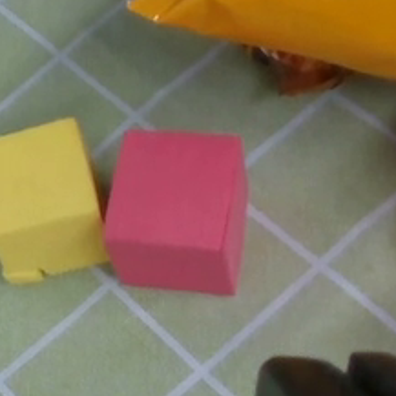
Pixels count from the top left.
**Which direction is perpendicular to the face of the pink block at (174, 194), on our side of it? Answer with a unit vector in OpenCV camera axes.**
[-0.14, -0.44, -0.89]

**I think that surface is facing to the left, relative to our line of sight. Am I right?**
yep

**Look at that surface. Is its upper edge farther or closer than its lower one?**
farther

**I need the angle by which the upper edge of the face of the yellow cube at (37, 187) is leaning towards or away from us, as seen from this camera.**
27° away from us

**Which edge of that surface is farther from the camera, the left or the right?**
the left edge

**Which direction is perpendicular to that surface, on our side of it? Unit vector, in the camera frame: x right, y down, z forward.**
[-0.10, -0.43, -0.90]

